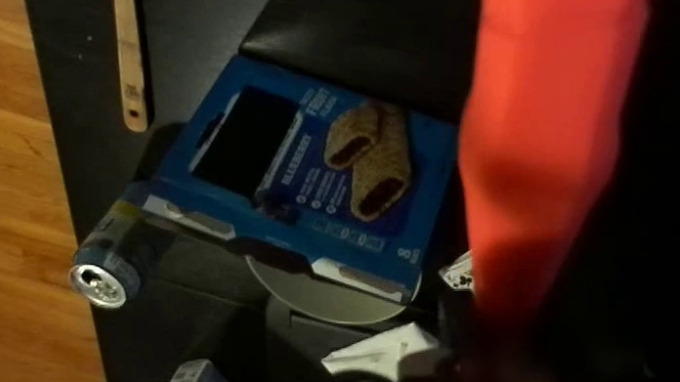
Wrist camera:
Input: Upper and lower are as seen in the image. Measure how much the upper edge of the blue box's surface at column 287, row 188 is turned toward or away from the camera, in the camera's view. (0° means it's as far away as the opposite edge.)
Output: 37° away
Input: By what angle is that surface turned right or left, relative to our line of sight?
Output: 5° right
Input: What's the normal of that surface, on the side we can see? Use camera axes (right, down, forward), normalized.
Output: (0.12, -0.59, -0.80)
